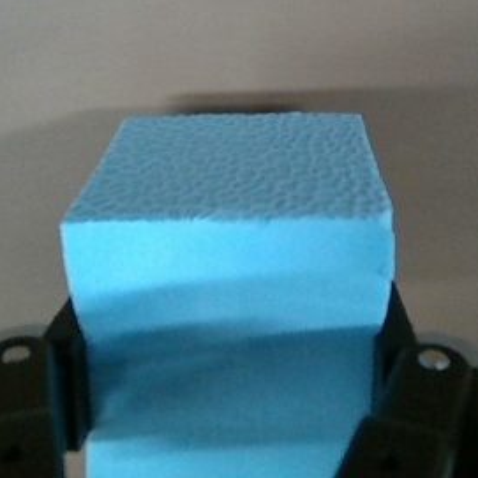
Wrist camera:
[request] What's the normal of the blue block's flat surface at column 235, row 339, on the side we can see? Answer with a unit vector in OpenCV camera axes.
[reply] (-0.02, 0.45, -0.89)
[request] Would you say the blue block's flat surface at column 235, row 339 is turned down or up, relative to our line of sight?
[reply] down
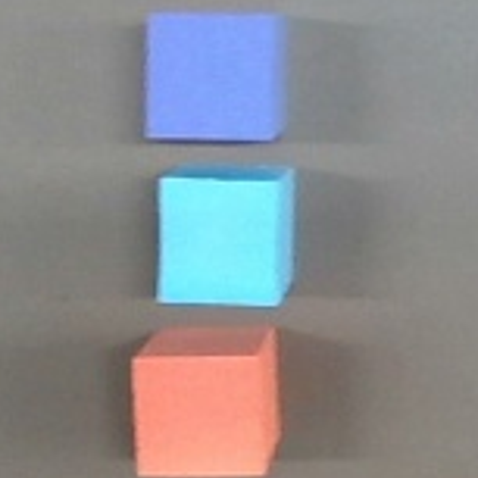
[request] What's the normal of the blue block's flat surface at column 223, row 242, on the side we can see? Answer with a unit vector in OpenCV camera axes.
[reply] (-0.17, 0.16, -0.97)
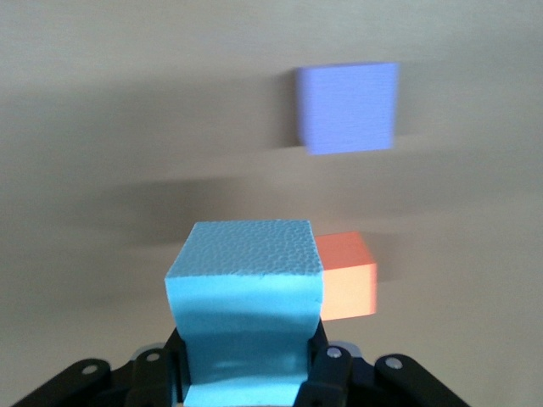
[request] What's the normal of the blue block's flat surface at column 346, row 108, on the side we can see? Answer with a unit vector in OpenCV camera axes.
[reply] (0.01, 0.41, -0.91)
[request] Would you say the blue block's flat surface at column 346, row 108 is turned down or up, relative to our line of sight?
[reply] down
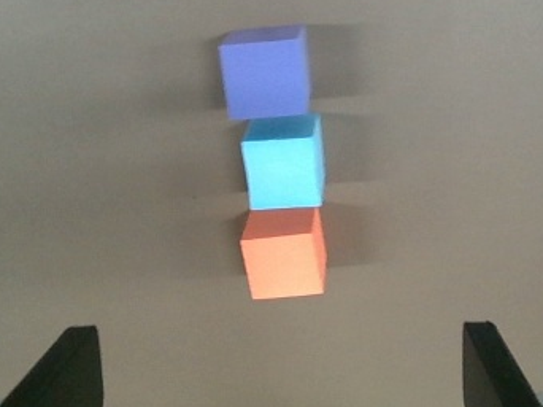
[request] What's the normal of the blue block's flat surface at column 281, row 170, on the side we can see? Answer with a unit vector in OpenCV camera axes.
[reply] (-0.16, 0.45, -0.88)
